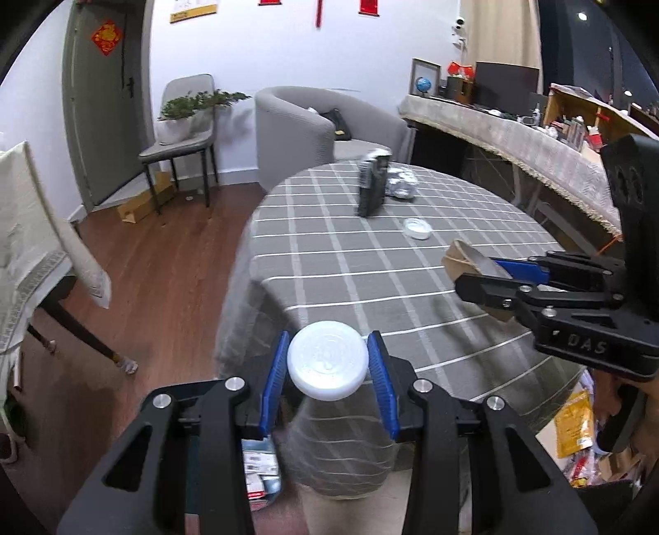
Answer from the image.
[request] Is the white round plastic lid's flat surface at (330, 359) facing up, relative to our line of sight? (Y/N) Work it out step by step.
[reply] Normal (right, down, forward): [-0.03, -0.64, -0.76]
Result: Y
